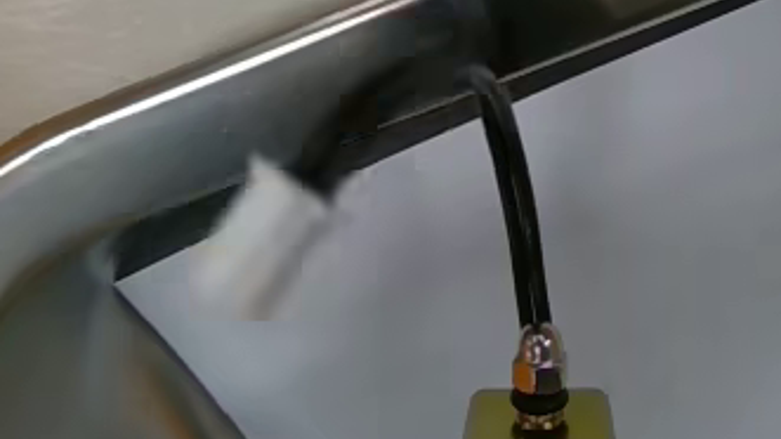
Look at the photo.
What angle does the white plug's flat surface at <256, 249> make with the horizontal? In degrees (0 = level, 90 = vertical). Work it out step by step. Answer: Normal (right, down, forward): x=-0.01, y=0.47, z=-0.88
Up: x=-0.08, y=0.42, z=-0.90
Result: 5 degrees.
